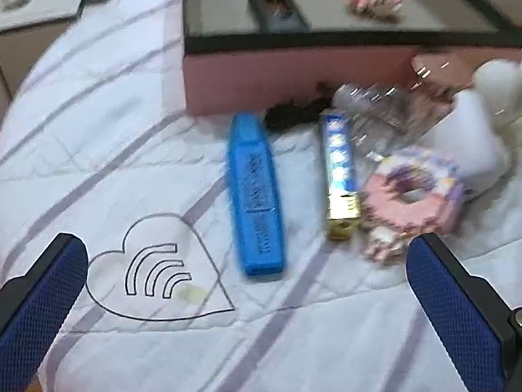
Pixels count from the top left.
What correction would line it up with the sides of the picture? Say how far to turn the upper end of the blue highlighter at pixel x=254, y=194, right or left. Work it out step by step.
Ends: upper x=244, y=113; lower x=265, y=275
Result: Turn it 8° right.

